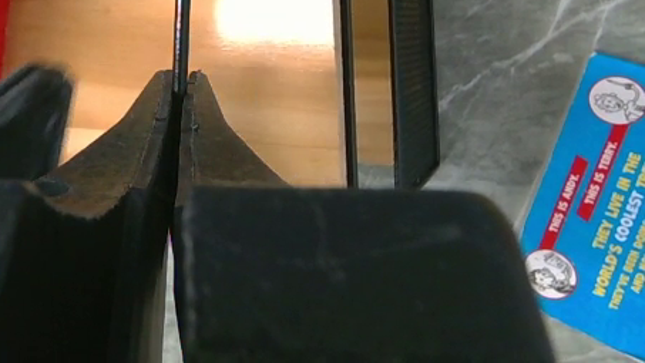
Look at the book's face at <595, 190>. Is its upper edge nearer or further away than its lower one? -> Nearer.
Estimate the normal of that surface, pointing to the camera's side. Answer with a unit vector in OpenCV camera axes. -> x=-0.34, y=0.21, z=-0.92
